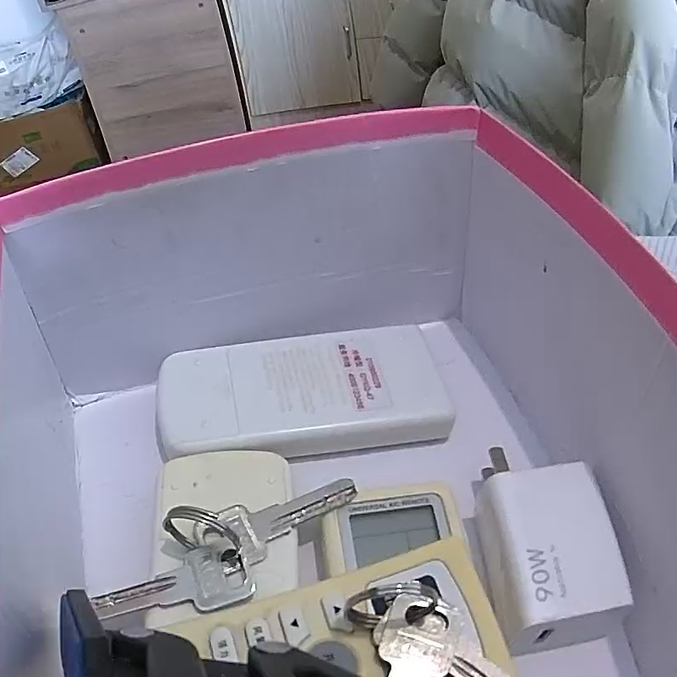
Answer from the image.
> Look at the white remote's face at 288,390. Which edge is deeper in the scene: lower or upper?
Upper
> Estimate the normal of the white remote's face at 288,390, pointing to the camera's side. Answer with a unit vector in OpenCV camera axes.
x=0.06, y=-0.71, z=-0.70
